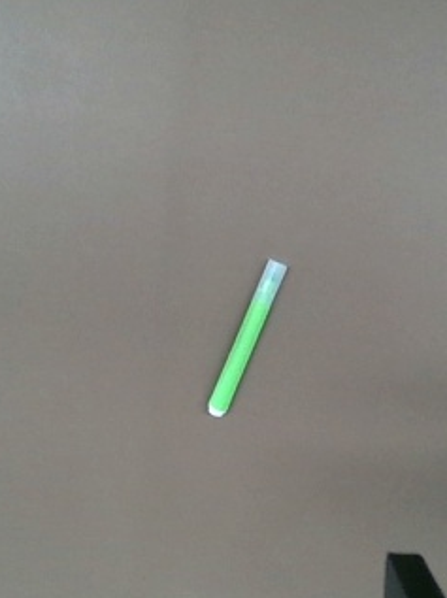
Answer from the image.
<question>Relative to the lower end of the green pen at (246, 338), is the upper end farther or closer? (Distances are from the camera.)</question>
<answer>Closer.</answer>
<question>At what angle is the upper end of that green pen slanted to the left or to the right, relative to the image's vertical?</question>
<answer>22° right.</answer>
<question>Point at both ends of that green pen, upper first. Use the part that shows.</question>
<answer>(278, 261) and (214, 416)</answer>
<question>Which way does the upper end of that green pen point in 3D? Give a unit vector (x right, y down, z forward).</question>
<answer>x=0.37, y=-0.91, z=-0.18</answer>
